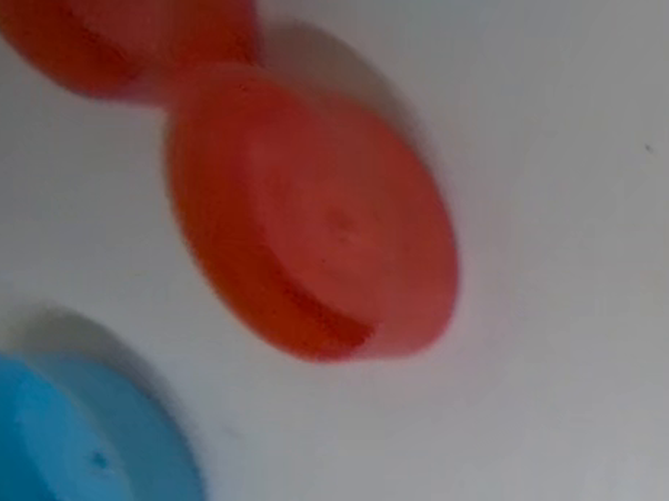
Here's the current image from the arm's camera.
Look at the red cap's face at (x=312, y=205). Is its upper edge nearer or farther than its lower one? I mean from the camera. Farther.
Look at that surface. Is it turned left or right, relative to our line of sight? Left.
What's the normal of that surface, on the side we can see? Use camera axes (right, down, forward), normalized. x=-0.50, y=-0.12, z=-0.86
